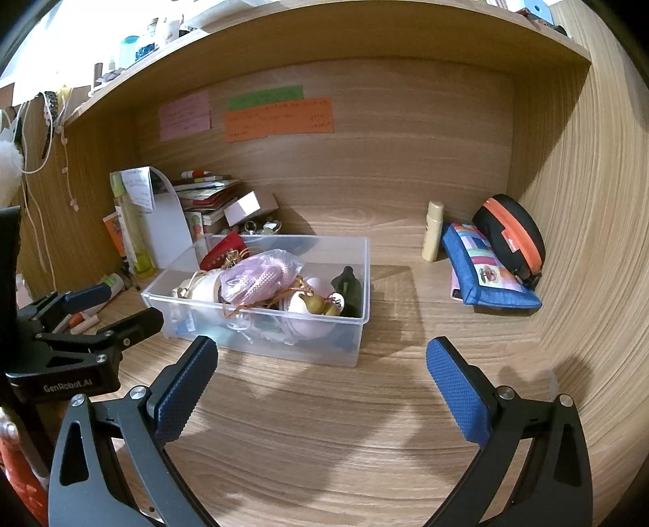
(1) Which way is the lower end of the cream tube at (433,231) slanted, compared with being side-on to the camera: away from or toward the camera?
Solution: away from the camera
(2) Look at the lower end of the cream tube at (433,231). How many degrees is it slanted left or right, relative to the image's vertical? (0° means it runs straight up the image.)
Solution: 8° left
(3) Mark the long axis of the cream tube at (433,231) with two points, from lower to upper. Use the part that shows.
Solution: (428,261) and (436,201)
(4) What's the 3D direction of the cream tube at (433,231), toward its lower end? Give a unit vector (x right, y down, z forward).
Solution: x=0.07, y=0.85, z=0.53
